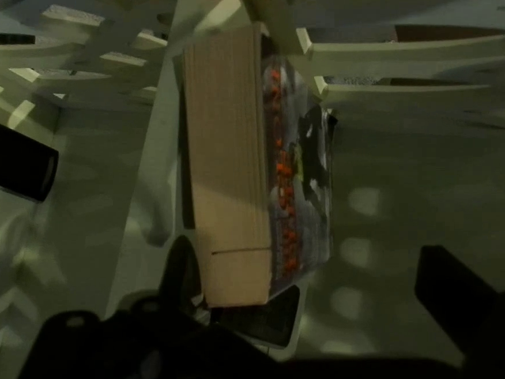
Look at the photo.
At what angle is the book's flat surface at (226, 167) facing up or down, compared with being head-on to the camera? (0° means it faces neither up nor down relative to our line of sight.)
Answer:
up by 12 deg
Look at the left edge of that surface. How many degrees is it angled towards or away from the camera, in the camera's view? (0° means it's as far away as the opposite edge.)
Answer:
away by 17 deg
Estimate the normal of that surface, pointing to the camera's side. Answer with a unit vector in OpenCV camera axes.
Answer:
(-0.23, -0.15, -0.96)
